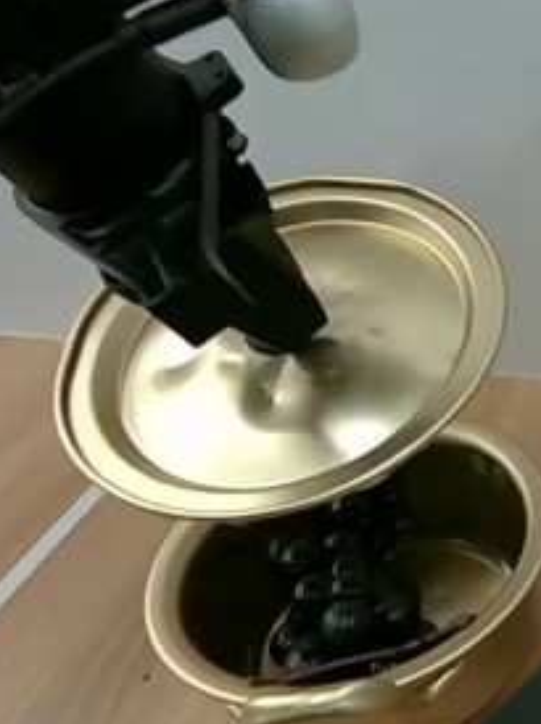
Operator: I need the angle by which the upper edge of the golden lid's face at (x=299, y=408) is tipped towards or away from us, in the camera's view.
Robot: 39 deg away from us
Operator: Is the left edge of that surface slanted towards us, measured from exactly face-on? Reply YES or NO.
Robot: NO
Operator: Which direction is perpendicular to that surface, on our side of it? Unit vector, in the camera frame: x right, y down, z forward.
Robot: (-0.31, -0.64, -0.71)
